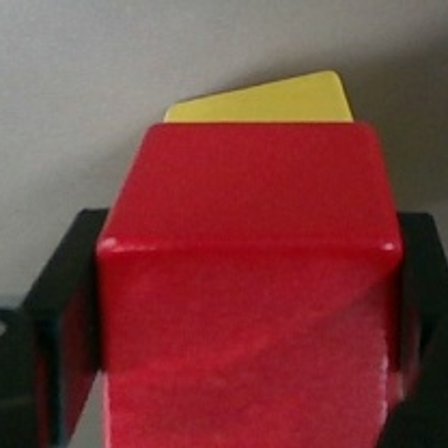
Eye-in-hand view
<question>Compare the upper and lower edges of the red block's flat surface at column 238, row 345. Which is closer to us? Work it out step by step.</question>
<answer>Normal (right, down, forward): (-0.09, 0.46, -0.88)
Result: Upper</answer>
